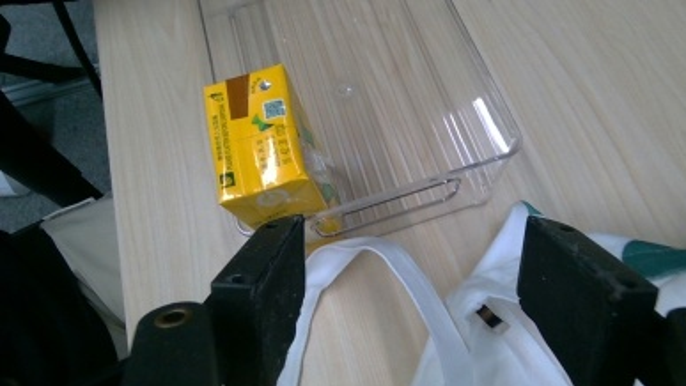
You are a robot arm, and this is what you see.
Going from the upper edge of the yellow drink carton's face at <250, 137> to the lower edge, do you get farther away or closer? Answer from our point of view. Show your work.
Normal (right, down, forward): [-0.18, -0.37, -0.91]
Result: Closer.
